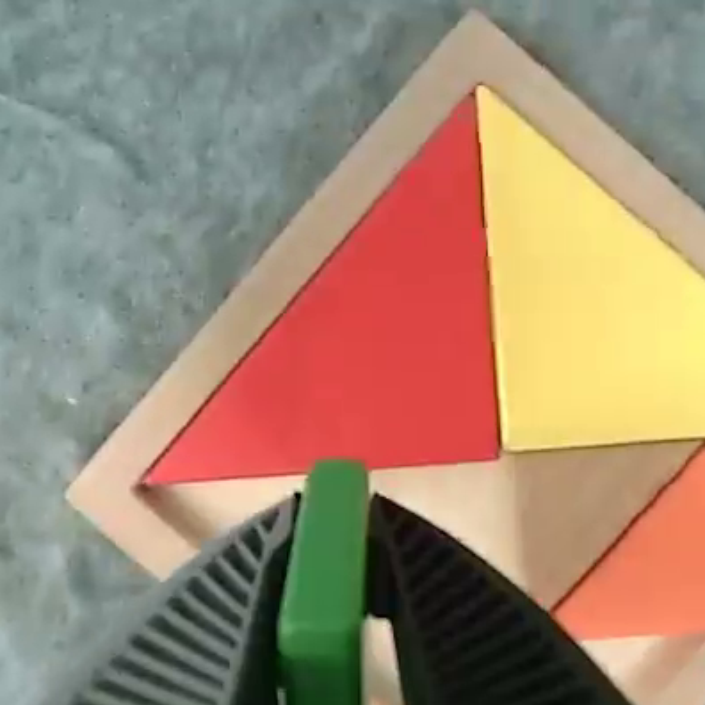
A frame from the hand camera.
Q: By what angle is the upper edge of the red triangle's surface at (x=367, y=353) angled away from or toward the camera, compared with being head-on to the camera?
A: 0°.
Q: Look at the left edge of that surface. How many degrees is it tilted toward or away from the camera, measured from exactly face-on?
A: Away from the camera by 2°.
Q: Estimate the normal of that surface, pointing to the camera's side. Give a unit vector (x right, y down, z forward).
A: [-0.05, -0.01, -1.00]
